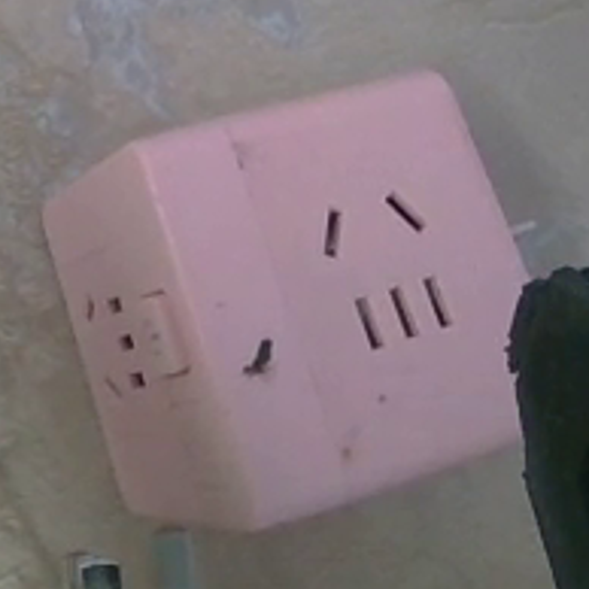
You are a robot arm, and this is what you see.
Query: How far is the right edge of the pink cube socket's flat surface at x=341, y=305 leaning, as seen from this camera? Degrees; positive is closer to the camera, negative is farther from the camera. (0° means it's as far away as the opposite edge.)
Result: -28
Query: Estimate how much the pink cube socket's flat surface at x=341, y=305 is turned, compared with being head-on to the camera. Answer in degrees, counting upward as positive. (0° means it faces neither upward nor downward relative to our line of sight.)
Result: 9
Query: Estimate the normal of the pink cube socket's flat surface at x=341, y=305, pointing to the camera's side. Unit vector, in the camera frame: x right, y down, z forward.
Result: (0.43, -0.14, -0.89)
